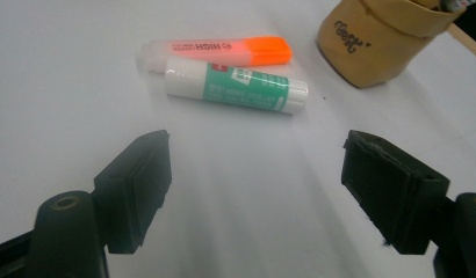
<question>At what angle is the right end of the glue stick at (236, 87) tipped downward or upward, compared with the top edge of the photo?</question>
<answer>10° down</answer>
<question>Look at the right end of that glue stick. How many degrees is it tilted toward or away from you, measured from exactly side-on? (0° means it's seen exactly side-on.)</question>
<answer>8° away</answer>
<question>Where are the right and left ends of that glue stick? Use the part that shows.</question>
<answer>(306, 99) and (165, 74)</answer>
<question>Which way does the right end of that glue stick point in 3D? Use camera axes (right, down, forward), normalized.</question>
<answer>x=0.98, y=0.14, z=0.16</answer>
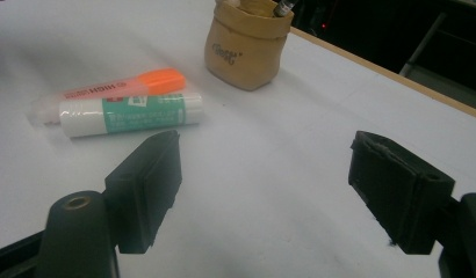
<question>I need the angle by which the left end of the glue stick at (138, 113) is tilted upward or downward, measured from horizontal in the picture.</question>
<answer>5° down</answer>
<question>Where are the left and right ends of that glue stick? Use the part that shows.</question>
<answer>(60, 120) and (202, 107)</answer>
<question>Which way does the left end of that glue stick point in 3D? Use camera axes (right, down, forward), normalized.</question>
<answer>x=-0.92, y=0.14, z=-0.38</answer>
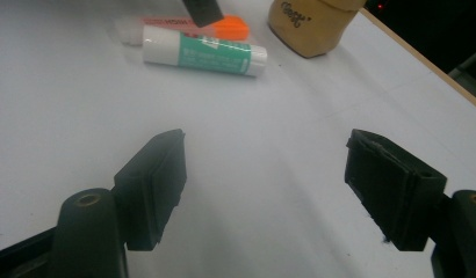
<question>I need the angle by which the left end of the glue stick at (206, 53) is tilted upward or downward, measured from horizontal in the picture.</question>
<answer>9° up</answer>
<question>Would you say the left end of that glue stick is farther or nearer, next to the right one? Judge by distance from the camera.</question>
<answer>nearer</answer>
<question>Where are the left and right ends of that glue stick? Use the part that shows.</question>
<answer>(142, 43) and (265, 63)</answer>
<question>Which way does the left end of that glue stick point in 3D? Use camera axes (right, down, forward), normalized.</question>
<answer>x=-0.95, y=-0.05, z=-0.31</answer>
